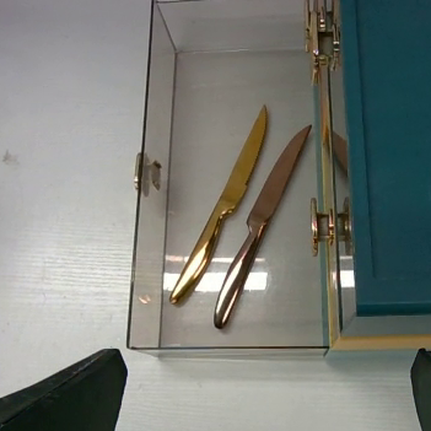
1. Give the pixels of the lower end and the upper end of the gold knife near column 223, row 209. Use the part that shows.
column 177, row 305 and column 271, row 109
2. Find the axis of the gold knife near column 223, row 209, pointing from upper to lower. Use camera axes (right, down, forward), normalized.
(-0.42, 0.87, -0.27)
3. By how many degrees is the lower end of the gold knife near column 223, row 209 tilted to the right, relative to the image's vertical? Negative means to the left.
-26
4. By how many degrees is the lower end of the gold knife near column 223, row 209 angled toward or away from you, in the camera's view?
Toward me by 17 deg.
